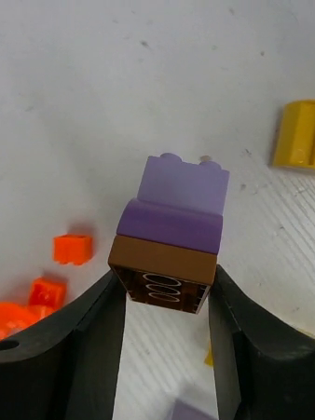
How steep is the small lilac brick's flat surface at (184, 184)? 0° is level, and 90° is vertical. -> 24°
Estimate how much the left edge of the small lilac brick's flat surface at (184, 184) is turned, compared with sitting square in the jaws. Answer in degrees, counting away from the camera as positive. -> -4
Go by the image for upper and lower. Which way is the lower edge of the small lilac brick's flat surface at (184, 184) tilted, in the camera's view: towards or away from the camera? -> towards
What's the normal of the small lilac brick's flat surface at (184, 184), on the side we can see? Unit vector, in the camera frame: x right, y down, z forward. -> [-0.01, -0.38, -0.93]
